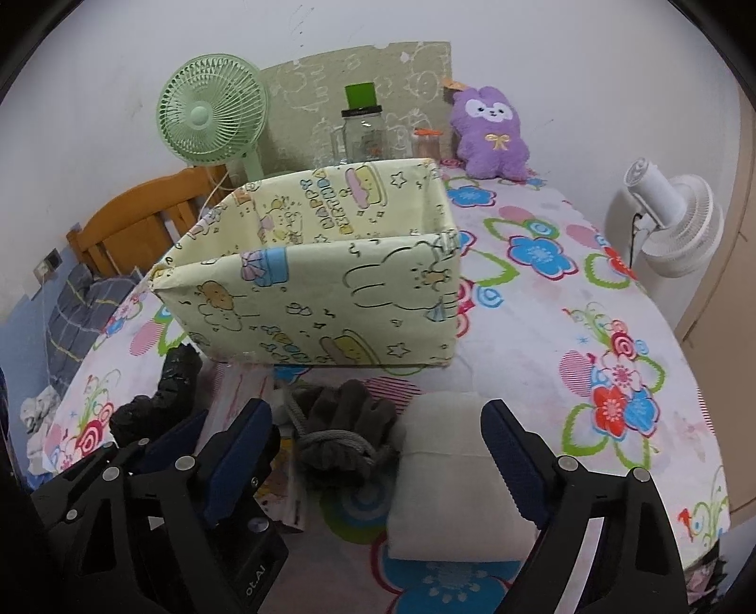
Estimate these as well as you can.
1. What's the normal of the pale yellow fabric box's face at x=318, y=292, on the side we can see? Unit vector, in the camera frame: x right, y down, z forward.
x=-0.06, y=0.69, z=-0.72
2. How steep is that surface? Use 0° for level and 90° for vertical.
89 degrees
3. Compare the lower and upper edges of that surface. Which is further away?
lower
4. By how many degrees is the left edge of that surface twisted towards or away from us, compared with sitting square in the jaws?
away by 4 degrees
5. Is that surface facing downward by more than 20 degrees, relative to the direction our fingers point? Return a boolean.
true
